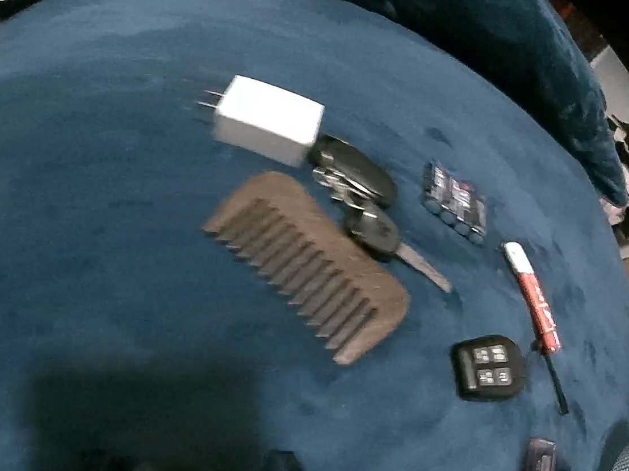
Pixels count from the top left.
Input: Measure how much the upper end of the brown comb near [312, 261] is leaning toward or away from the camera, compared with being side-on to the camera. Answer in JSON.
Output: {"direction": "away", "degrees": 6}
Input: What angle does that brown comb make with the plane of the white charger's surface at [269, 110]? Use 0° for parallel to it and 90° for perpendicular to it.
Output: 4 degrees
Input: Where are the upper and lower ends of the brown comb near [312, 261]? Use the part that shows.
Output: [235, 189] and [382, 340]
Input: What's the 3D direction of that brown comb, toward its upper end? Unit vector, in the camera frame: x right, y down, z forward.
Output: (-0.70, -0.69, 0.15)
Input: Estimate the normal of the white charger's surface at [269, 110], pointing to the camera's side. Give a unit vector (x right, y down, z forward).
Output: (0.35, -0.43, -0.83)
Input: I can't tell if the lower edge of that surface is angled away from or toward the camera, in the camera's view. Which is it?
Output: toward
